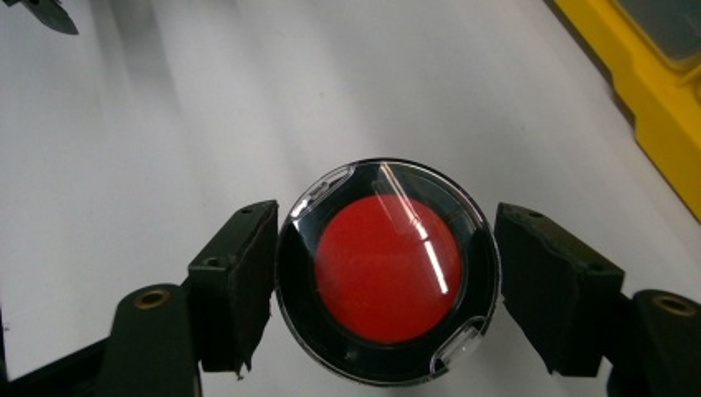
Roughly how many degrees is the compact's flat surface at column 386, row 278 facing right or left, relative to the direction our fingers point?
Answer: 0 deg
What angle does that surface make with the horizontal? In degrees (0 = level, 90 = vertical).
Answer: 5 deg
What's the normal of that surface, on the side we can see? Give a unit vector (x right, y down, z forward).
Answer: [0.01, -0.25, -0.97]
